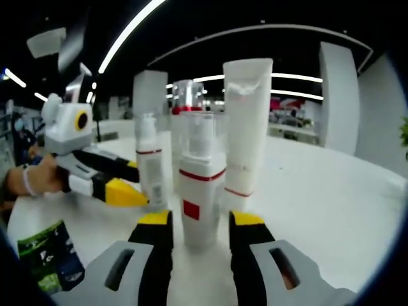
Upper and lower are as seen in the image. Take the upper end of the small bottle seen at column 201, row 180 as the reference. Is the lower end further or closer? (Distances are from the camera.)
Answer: Further
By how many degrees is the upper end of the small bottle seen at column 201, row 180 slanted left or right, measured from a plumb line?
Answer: 0 degrees
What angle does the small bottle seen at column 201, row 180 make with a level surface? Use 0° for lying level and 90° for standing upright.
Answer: 88 degrees
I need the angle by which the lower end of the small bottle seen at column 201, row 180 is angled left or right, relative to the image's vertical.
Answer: Left by 1 degree
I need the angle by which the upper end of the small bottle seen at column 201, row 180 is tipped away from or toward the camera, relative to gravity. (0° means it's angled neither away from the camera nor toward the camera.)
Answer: Away by 2 degrees
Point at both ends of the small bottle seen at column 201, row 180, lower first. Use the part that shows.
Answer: column 200, row 247 and column 203, row 111
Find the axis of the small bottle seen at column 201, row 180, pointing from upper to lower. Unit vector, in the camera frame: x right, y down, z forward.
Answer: [-0.02, 0.96, 0.27]
